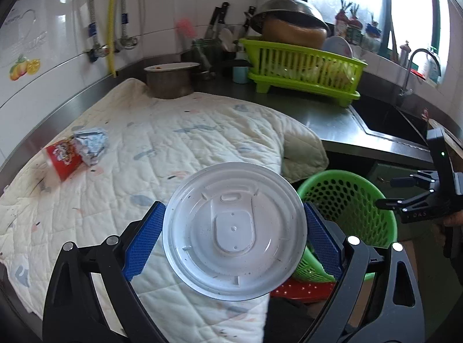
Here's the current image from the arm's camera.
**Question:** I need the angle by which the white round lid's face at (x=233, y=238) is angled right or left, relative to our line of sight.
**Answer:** Left by 3°

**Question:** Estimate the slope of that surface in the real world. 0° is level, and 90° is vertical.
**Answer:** 20°

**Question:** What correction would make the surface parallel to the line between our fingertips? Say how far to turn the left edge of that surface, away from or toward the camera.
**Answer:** Turn it toward the camera by 4°

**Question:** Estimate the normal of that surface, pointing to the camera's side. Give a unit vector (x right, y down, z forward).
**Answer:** x=-0.07, y=-0.41, z=-0.91

